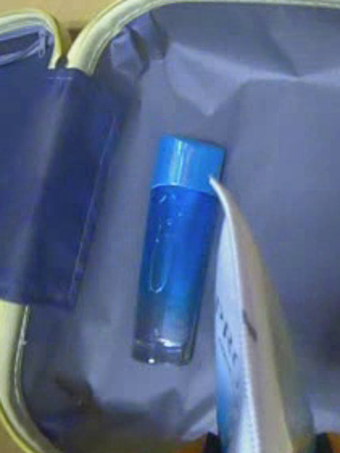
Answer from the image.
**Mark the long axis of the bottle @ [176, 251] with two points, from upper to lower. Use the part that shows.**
[192, 137] and [162, 364]

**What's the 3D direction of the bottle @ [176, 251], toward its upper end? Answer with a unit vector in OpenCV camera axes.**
x=0.12, y=-0.99, z=0.09

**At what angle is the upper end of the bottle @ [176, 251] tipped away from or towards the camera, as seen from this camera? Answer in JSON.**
{"direction": "away", "degrees": 2}

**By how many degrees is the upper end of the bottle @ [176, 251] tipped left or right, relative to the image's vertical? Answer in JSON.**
{"direction": "right", "degrees": 8}

